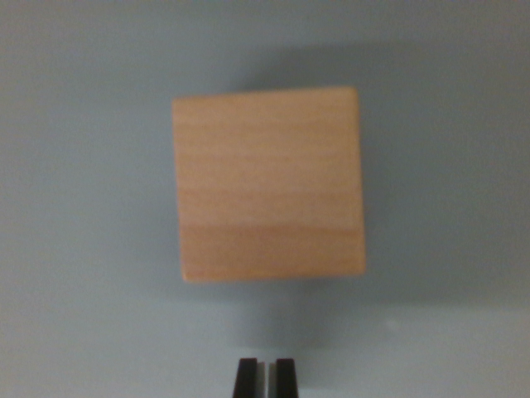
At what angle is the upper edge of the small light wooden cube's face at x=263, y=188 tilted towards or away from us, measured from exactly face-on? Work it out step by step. Normal (right, down, forward): [-0.03, 0.03, -1.00]
Result: 0°
